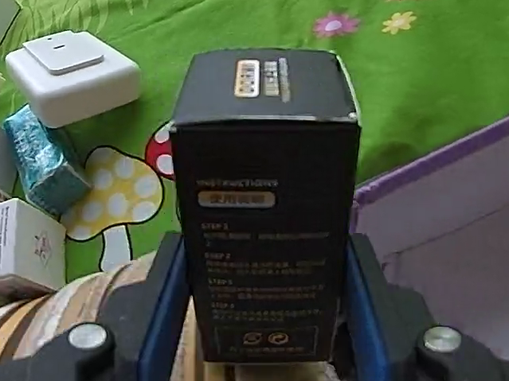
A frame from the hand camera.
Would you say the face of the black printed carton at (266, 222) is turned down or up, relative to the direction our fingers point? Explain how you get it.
Normal (right, down, forward): x=0.00, y=0.57, z=-0.82
Fingers: x=0.02, y=-0.40, z=0.92
Result: down
